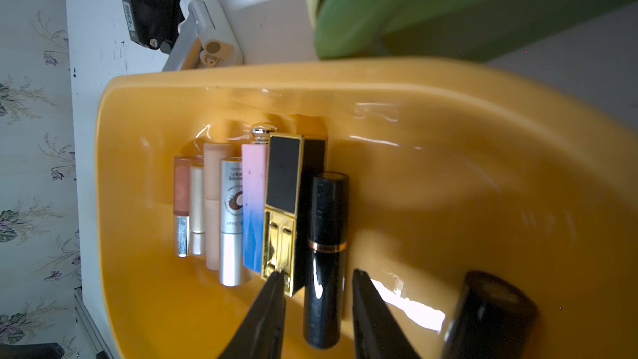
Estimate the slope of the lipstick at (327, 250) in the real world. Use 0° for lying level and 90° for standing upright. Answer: 1 degree
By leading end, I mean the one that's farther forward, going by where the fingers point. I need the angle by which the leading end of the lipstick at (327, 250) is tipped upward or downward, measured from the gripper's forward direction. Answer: up by 69 degrees
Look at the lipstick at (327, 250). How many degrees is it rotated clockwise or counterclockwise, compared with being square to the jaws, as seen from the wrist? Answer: CW by 4 degrees
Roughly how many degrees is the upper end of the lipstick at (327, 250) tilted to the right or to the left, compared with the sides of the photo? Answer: right by 4 degrees
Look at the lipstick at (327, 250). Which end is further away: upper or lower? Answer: lower
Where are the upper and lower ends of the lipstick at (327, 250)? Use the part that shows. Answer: (333, 172) and (320, 348)
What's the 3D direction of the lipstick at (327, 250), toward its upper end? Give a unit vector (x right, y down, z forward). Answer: x=0.07, y=-0.98, z=-0.20
